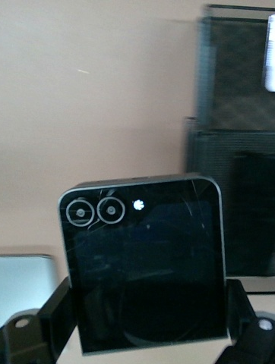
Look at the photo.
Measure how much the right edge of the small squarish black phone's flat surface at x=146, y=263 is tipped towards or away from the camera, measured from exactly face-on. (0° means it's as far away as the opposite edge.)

Towards by 2 degrees

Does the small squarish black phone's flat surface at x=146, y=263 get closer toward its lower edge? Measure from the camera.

No

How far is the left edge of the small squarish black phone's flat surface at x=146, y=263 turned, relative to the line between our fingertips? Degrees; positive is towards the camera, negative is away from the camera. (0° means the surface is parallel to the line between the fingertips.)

3

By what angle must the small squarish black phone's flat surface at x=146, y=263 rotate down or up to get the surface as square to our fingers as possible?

Turn it up by 2 degrees

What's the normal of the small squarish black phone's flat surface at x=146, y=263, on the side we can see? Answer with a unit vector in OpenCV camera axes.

[-0.07, 0.14, -0.99]

